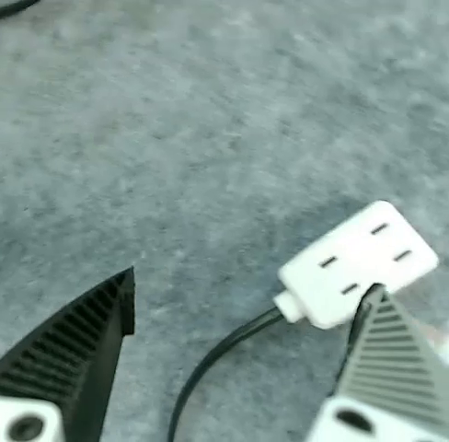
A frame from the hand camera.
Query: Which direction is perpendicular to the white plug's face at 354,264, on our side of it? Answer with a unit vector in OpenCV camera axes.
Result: (-0.10, -0.01, -0.99)
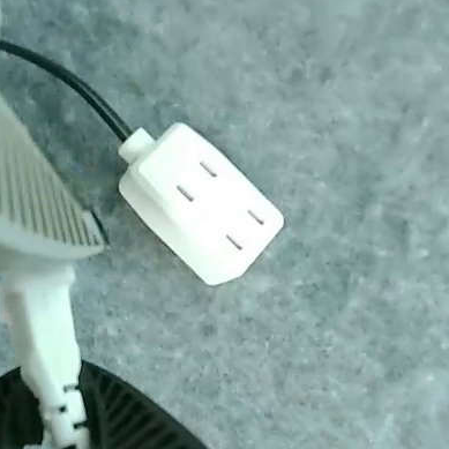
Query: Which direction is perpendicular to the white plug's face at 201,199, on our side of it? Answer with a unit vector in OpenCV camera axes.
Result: (0.35, -0.23, -0.91)
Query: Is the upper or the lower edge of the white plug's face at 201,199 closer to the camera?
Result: Lower.
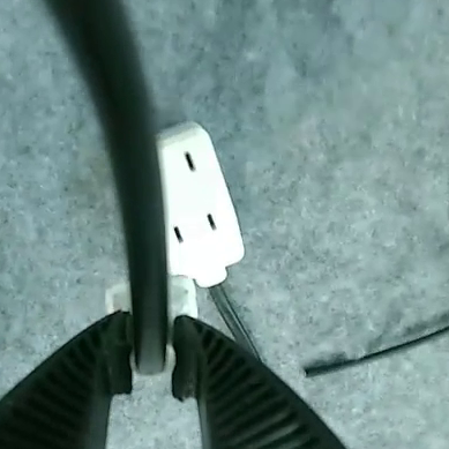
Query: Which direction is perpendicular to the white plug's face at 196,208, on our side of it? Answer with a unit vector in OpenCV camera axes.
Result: (0.29, 0.30, -0.91)
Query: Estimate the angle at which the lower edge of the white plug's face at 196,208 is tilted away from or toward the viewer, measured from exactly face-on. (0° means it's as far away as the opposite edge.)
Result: Away by 16 deg.
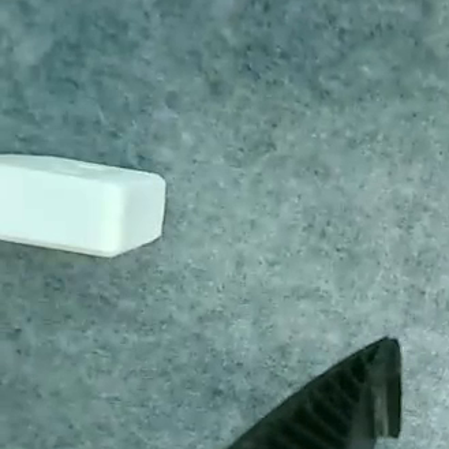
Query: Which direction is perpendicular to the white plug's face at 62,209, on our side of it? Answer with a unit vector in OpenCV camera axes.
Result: (-0.31, 0.15, -0.94)
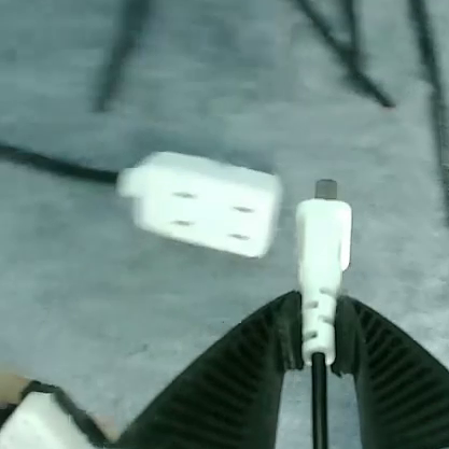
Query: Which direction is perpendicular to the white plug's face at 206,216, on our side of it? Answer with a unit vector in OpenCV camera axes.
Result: (-0.24, 0.42, -0.88)
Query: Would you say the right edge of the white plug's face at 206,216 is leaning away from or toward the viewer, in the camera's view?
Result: Toward.
